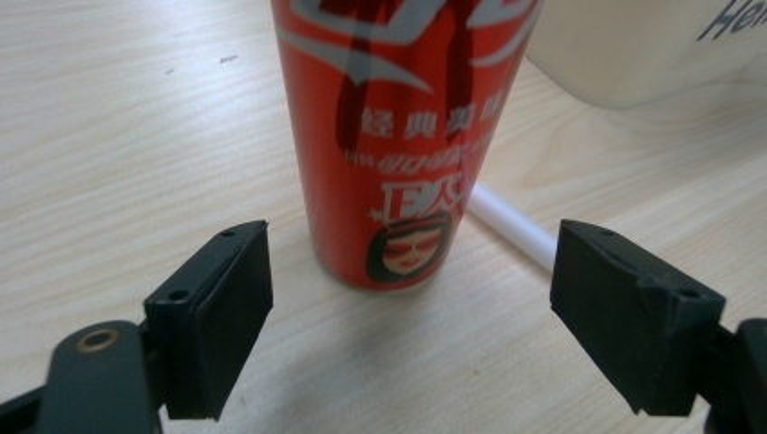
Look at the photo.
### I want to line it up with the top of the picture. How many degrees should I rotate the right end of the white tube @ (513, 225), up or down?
Turn it 37 degrees up

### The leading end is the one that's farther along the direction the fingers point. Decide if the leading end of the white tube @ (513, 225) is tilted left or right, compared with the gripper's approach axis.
Left

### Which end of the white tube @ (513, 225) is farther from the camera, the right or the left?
Left

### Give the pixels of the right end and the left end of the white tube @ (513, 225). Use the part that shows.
(561, 261) and (469, 191)

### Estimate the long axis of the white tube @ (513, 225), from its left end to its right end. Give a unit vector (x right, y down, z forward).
[0.66, 0.60, -0.45]

